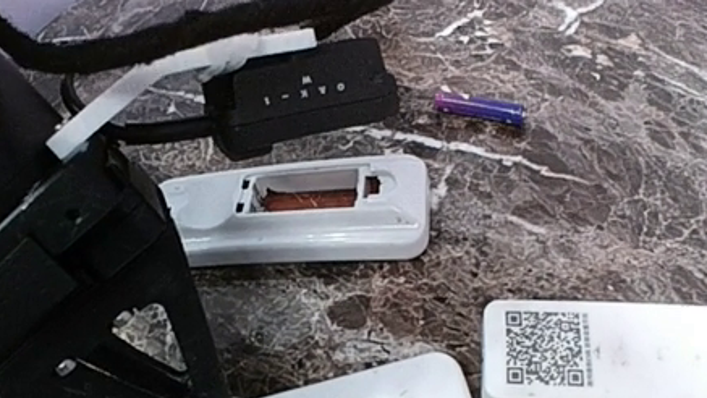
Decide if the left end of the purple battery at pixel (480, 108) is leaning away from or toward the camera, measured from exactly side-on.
away
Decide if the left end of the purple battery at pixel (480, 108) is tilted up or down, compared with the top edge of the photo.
up
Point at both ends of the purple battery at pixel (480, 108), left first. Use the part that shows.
(435, 101) and (525, 116)
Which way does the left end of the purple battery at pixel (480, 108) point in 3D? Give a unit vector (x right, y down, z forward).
x=-0.90, y=-0.16, z=0.40
